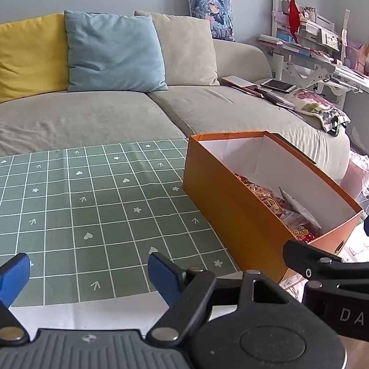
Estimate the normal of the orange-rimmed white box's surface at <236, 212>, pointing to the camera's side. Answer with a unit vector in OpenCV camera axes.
x=-0.88, y=0.14, z=-0.46
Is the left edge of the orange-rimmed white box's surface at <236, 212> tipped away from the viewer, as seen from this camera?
Yes
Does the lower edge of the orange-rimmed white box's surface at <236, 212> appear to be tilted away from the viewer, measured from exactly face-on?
Yes
